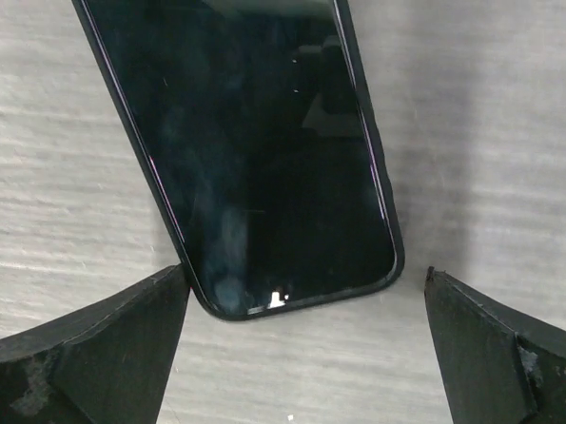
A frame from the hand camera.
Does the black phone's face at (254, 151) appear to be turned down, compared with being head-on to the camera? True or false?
True
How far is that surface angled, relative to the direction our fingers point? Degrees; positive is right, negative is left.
-1
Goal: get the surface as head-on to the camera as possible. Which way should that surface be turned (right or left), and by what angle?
Turn it right by 9 degrees
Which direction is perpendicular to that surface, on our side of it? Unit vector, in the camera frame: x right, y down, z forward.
[-0.09, 0.30, -0.95]
